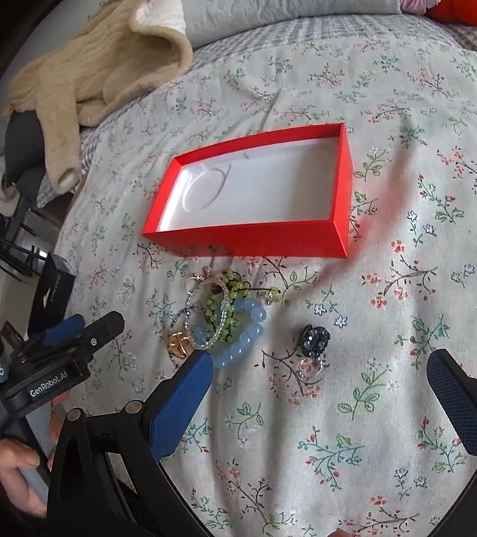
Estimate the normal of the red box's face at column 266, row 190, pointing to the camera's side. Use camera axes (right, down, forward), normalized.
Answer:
(-0.56, -0.32, -0.76)
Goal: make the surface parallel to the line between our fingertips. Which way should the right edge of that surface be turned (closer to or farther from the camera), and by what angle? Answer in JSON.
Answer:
{"turn": "farther", "degrees": 17}
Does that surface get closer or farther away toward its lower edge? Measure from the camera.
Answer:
closer
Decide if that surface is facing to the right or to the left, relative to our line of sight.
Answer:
left
